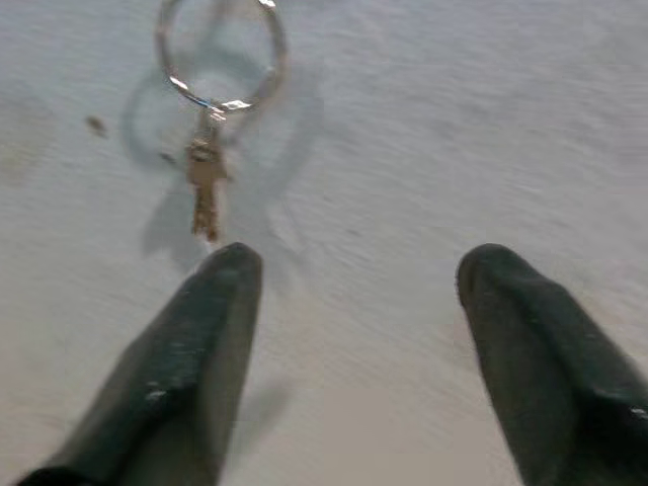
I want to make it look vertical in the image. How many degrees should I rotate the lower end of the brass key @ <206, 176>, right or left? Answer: Turn it right by 1°.
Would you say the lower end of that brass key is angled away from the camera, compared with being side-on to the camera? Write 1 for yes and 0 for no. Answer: 1
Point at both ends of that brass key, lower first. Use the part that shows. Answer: <205, 241> and <207, 109>
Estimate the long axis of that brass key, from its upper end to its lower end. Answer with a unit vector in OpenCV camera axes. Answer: [-0.12, 0.92, 0.38]
